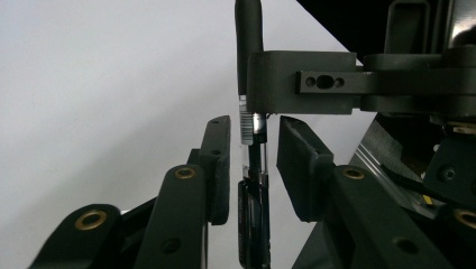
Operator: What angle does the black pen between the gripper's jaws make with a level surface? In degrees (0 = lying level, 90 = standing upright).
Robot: 25 deg
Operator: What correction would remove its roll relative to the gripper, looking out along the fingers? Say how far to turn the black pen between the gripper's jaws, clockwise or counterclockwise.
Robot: turn it 4 deg CW
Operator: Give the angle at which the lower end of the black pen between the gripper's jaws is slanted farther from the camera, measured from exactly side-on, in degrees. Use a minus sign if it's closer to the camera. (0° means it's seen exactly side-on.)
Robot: 9
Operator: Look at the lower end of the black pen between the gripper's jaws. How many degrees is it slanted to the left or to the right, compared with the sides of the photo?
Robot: 4 deg right
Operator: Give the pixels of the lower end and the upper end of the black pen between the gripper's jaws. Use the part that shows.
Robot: x=258, y=268 and x=242, y=0
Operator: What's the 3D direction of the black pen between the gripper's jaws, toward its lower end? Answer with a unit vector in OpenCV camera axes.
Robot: (0.07, 0.99, 0.11)
